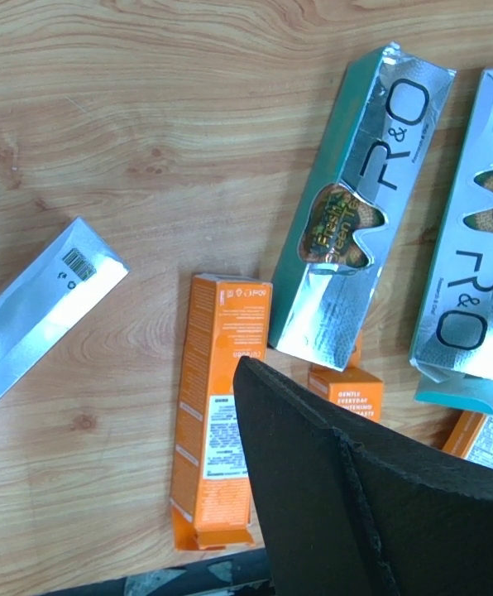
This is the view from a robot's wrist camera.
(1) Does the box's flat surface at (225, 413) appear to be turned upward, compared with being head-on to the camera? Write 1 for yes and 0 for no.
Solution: 0
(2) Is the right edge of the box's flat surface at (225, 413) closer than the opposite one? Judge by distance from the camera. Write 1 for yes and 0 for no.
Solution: 0
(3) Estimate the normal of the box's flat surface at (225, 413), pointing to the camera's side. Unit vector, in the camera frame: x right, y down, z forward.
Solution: (0.45, 0.15, -0.88)
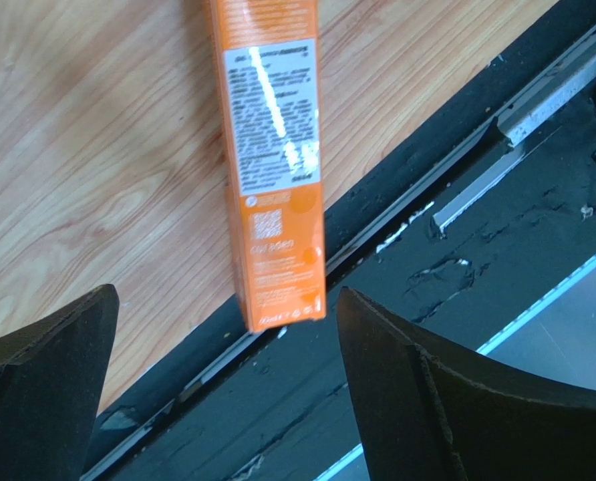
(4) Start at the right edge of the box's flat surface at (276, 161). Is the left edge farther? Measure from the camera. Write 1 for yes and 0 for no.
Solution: 0
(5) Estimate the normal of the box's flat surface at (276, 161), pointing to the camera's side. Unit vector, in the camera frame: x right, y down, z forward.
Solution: (0.34, 0.40, -0.85)
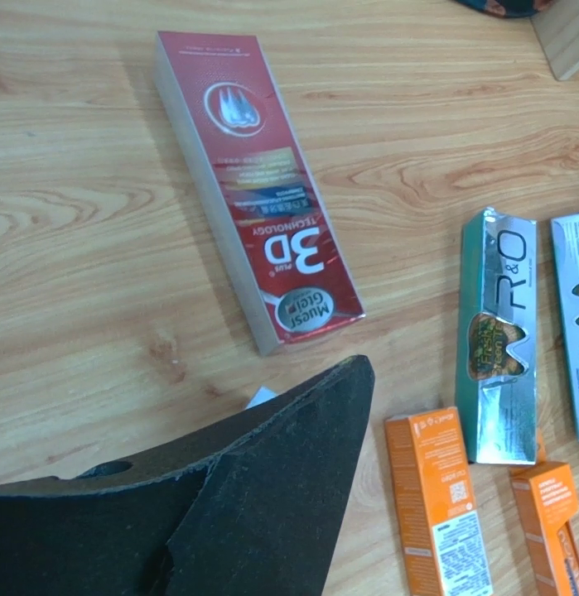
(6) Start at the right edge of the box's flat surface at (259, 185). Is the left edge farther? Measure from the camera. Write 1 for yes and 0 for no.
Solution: 0
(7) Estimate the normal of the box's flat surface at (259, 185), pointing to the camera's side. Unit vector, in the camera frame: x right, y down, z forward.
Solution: (0.20, -0.25, -0.95)
